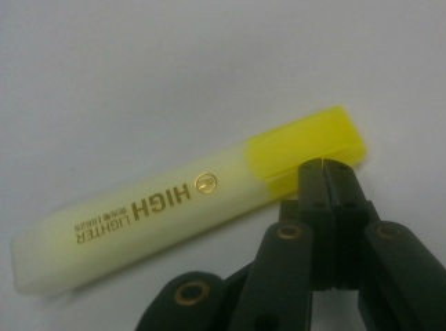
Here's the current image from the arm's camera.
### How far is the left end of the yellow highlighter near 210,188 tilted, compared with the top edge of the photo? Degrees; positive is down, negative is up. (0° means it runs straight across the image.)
25

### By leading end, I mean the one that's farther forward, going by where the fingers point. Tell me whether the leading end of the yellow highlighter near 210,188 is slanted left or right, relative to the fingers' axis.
Right.

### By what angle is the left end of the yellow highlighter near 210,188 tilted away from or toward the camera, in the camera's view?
1° toward.

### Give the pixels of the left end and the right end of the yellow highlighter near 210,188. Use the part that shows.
13,282 and 354,120

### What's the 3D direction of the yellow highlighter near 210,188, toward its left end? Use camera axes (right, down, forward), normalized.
(-0.90, 0.42, -0.08)

